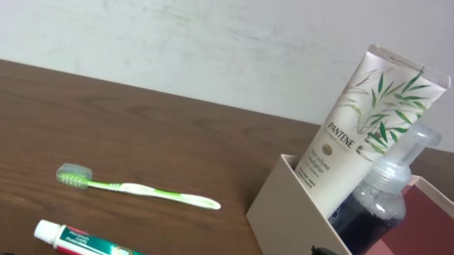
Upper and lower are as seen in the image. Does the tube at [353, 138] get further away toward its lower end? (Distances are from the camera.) Yes.
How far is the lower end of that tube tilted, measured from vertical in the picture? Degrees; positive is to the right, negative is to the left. -36
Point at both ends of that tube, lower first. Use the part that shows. [305, 205] and [412, 57]
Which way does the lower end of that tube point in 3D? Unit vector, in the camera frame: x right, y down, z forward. x=-0.40, y=0.86, z=0.33
